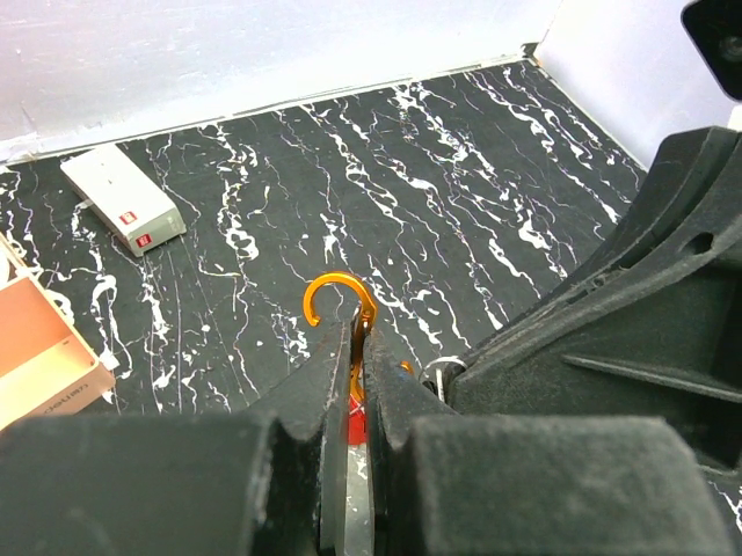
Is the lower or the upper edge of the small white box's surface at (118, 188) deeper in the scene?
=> upper
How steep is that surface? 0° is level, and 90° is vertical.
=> 1°
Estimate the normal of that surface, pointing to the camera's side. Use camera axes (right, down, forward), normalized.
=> (0.16, -0.54, -0.83)
